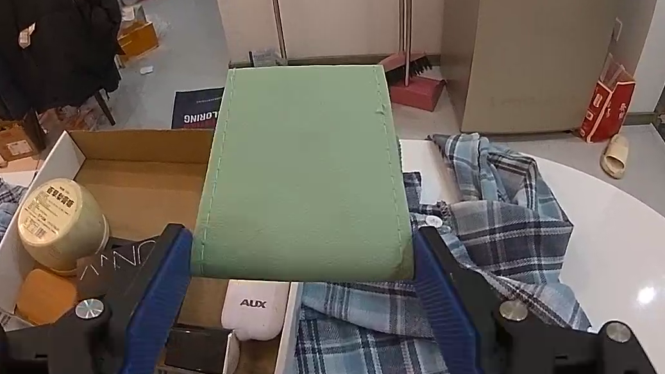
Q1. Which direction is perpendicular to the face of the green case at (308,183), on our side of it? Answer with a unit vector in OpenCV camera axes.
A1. x=0.02, y=-0.52, z=-0.85

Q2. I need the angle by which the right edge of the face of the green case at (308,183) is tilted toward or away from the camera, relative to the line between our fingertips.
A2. toward the camera by 3 degrees

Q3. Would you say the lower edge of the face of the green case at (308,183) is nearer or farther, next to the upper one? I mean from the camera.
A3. nearer

